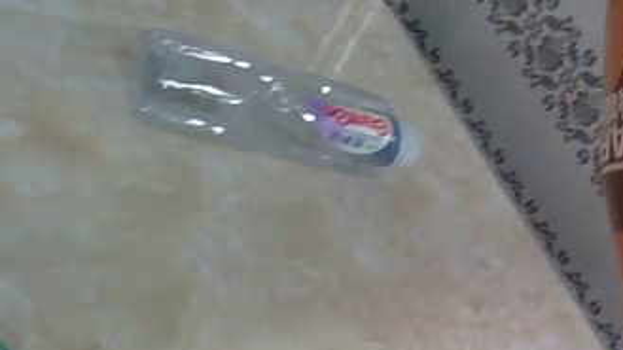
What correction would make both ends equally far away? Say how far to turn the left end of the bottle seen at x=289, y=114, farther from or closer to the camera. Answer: Turn it farther from the camera by 17 degrees
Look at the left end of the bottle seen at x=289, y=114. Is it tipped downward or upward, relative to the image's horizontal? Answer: Up
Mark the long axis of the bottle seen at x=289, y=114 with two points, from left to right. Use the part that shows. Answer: x=138, y=70 and x=419, y=151
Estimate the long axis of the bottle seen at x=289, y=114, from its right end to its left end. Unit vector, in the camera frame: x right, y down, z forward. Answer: x=-0.93, y=-0.17, z=-0.31
